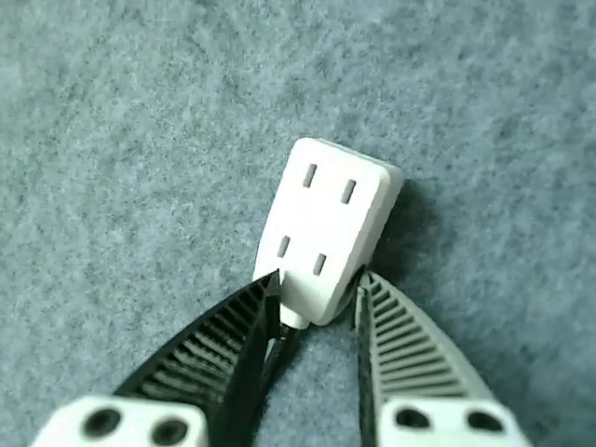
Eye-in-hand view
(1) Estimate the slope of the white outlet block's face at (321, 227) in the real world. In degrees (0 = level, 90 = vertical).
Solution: 15 degrees
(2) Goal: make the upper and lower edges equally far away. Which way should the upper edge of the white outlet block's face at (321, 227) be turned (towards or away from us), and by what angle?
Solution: turn it away from us by 4 degrees
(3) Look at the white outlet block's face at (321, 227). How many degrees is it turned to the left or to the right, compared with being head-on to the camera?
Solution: to the left by 27 degrees
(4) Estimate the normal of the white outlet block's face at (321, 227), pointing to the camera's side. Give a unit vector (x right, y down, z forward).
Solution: [-0.51, 0.06, -0.86]
